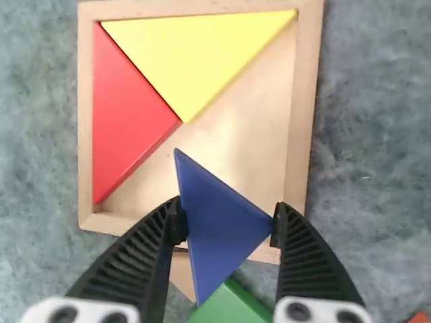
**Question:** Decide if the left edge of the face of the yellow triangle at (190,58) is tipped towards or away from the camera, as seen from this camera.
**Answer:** Away.

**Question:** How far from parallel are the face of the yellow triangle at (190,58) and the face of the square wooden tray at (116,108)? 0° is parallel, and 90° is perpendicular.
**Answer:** 5°.

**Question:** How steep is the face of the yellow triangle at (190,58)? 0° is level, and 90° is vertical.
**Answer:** 2°.

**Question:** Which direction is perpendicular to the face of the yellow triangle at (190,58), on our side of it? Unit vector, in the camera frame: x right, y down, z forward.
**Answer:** x=-0.33, y=0.10, z=-0.94

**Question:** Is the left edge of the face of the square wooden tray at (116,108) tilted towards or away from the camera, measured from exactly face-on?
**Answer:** Away.

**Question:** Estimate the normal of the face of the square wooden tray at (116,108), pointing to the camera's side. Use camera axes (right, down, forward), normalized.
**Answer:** x=-0.28, y=0.18, z=-0.94

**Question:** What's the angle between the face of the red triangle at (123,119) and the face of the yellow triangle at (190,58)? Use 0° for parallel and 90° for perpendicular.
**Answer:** 2°.

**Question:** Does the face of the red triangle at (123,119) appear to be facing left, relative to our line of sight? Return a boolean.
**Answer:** True

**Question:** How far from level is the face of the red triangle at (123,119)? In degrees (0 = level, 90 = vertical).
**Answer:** 0°.

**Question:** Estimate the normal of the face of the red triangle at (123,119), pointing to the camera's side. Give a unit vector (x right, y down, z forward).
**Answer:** x=-0.34, y=0.13, z=-0.93

